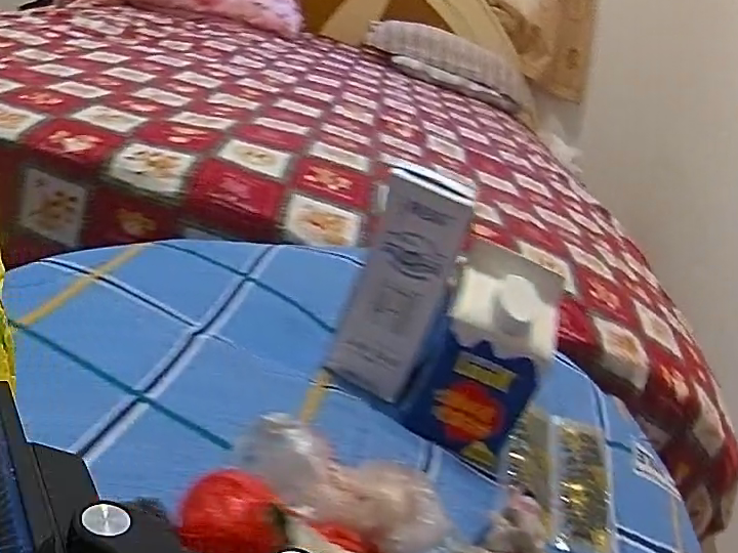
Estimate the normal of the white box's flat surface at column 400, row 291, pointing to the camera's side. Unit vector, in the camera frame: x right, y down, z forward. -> [-0.17, 0.34, -0.93]
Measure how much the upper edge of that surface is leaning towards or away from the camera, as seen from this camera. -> towards by 21°
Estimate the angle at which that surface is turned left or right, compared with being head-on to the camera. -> left by 7°
